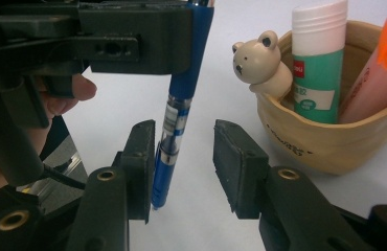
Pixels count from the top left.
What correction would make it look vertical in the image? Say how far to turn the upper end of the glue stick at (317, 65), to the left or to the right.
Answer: turn it 2° left
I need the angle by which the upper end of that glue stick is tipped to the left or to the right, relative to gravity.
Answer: 6° right
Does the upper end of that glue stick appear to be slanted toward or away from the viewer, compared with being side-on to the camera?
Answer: toward
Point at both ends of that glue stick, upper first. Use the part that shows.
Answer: (318, 1) and (315, 122)
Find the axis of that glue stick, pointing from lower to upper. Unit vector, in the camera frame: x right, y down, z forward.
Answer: (-0.20, -0.87, -0.45)
